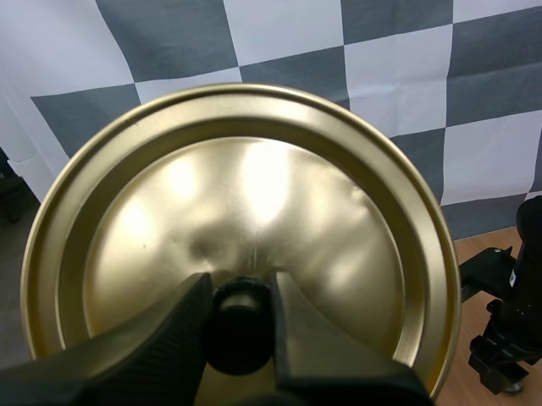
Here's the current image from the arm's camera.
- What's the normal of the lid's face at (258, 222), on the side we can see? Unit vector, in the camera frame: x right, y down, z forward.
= [-0.03, 0.01, -1.00]
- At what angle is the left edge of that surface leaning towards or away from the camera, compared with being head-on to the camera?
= 4 degrees away from the camera
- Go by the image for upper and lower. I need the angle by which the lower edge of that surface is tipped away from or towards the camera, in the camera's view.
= 4 degrees away from the camera
